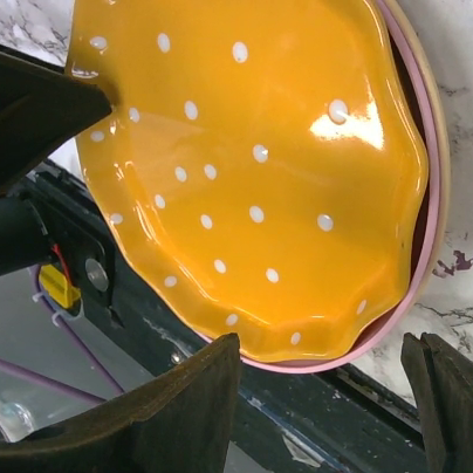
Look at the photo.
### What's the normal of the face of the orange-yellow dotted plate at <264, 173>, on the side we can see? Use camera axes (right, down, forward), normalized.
(-0.67, 0.35, -0.66)

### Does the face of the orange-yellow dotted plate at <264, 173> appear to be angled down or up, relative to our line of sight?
down

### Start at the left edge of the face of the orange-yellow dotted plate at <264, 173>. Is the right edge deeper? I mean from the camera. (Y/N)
N

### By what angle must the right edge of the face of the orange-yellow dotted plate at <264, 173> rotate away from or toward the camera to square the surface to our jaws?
turn it away from the camera by 30°

